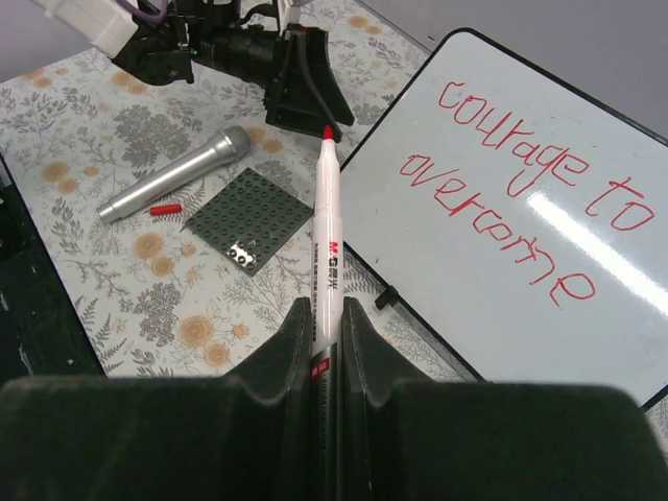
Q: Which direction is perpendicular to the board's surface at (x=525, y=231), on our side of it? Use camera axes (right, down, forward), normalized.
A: x=-0.43, y=-0.11, z=-0.89
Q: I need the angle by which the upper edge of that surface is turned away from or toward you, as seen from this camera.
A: away by 9 deg
